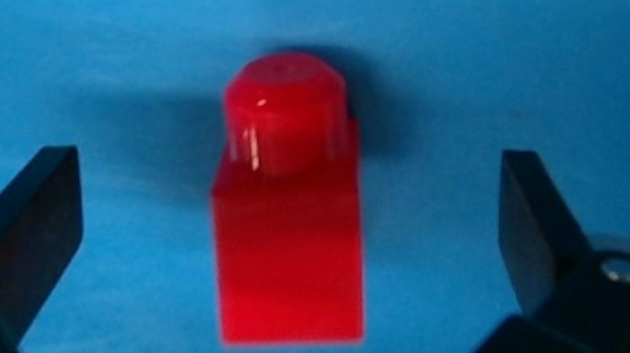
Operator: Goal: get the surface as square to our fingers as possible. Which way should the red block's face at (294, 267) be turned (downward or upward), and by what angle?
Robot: turn it upward by 2°
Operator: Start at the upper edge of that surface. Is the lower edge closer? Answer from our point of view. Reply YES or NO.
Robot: NO
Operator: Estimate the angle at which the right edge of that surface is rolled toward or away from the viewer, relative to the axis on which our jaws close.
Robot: toward the viewer by 1°
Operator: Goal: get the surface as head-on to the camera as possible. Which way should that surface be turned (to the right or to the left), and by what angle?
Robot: turn it to the right by 5°
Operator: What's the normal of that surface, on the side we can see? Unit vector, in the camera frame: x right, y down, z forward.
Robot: x=-0.05, y=0.44, z=-0.90
